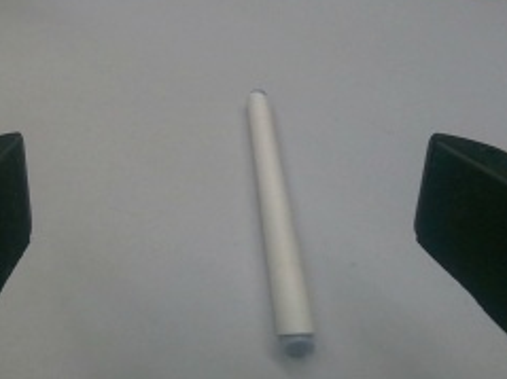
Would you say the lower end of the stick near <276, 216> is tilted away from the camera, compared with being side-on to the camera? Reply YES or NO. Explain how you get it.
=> Ends: lower <297, 357>; upper <257, 91>
Axis, upper to lower (right, down, forward): (0.07, 0.70, -0.71)
Result: NO
